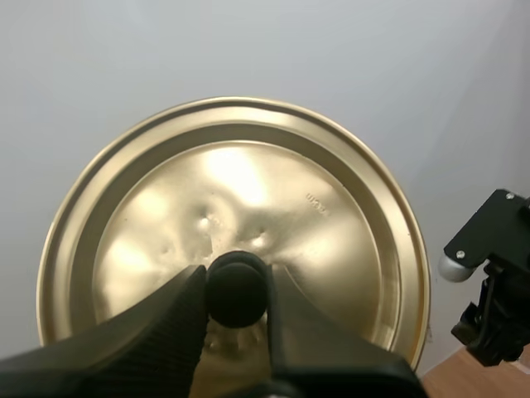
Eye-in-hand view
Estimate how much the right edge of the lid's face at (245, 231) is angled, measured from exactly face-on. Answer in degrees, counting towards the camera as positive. 5
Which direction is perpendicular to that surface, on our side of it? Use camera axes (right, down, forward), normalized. x=-0.02, y=-0.11, z=-0.99
